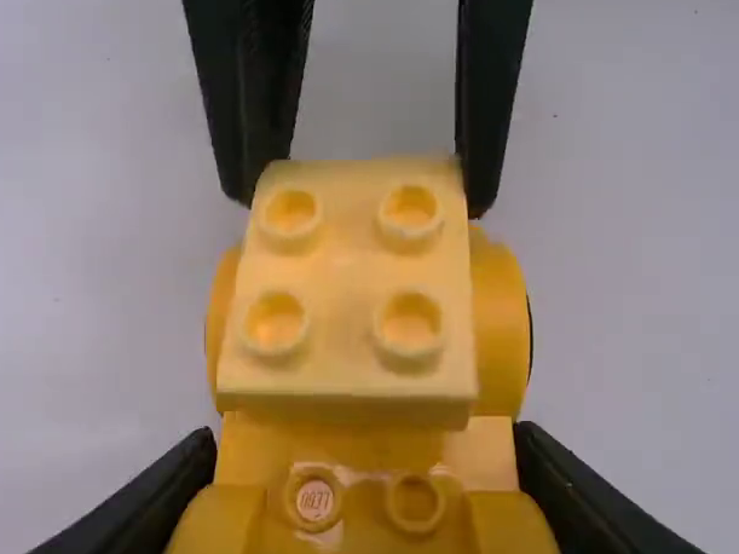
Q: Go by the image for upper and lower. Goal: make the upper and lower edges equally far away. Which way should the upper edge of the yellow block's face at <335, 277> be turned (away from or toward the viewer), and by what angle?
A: Turn it 19 degrees toward the viewer
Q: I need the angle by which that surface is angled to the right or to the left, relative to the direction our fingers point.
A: 2 degrees to the left
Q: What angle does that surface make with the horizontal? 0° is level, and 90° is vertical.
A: 12 degrees
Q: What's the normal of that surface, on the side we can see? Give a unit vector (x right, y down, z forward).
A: x=-0.02, y=-0.32, z=-0.95
